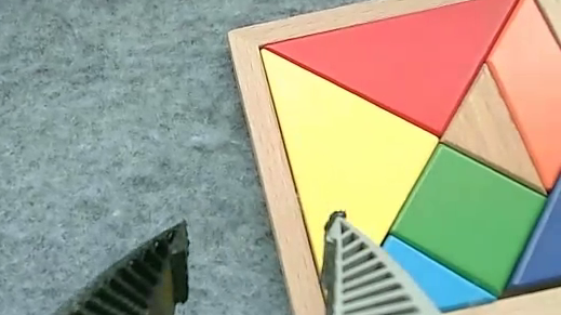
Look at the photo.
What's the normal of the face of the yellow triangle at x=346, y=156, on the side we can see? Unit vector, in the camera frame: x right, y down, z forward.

[-0.01, -0.37, -0.93]

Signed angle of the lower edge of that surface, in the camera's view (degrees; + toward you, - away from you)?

22

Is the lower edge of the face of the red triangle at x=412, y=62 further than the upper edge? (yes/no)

No.

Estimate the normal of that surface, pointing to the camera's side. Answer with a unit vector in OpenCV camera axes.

[0.00, -0.38, -0.92]

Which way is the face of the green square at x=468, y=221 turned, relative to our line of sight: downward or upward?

Up.

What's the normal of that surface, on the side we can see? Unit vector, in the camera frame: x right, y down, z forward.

[0.01, -0.36, -0.93]

